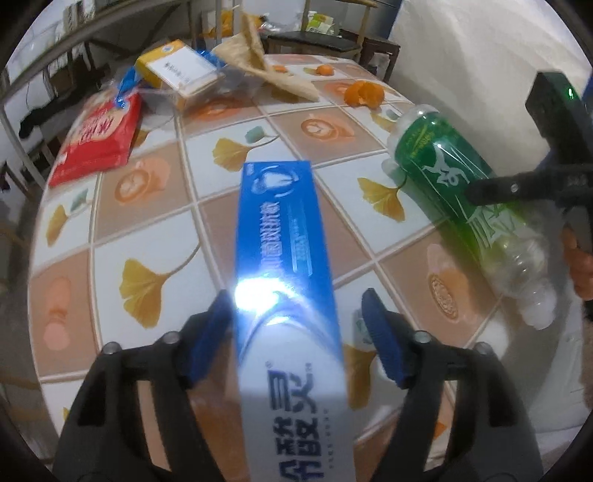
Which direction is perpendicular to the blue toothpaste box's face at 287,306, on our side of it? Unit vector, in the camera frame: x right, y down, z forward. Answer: [0.09, -0.50, -0.86]
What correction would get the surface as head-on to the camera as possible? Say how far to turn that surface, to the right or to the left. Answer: turn it left by 3 degrees
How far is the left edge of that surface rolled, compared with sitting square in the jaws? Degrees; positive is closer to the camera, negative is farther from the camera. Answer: 5
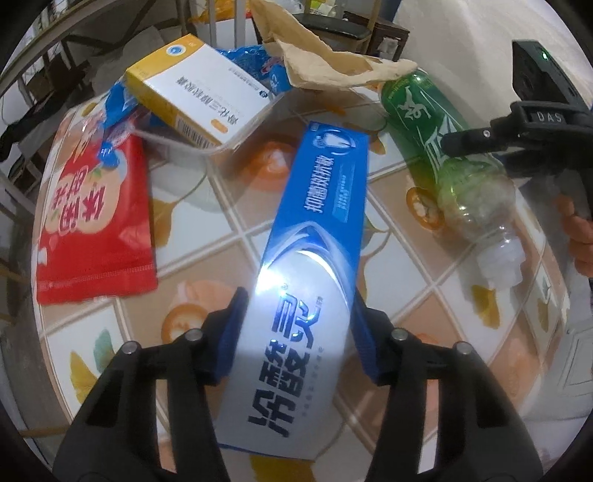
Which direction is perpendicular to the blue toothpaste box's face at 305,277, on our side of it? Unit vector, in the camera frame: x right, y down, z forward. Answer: [0.09, -0.40, -0.91]
